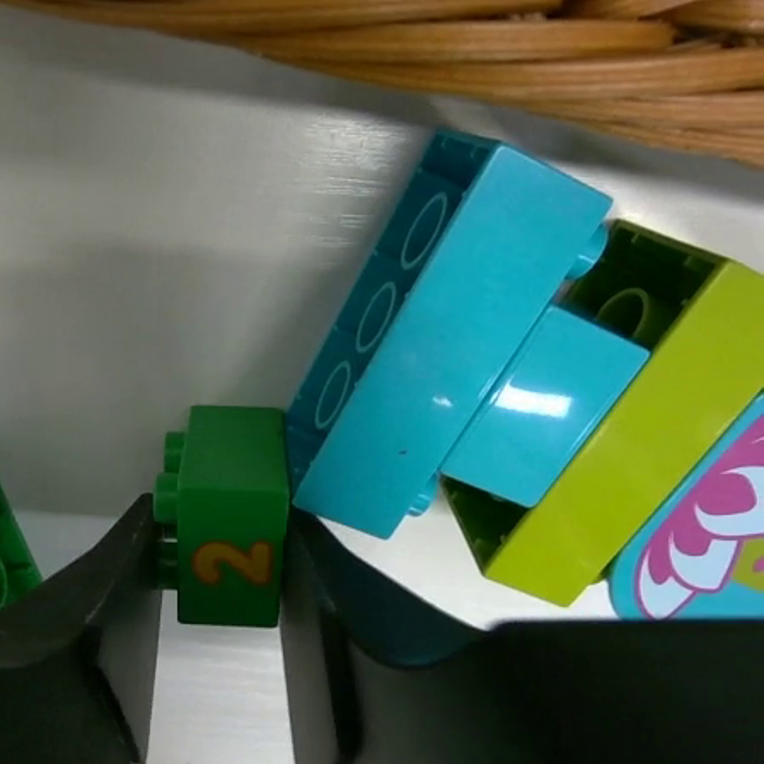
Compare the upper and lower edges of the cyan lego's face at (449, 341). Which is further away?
the lower edge
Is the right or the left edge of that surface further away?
the right edge
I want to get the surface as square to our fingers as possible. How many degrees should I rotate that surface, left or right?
turn it right by 3°
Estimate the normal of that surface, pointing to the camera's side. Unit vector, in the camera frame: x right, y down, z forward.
(0.16, 0.40, -0.91)
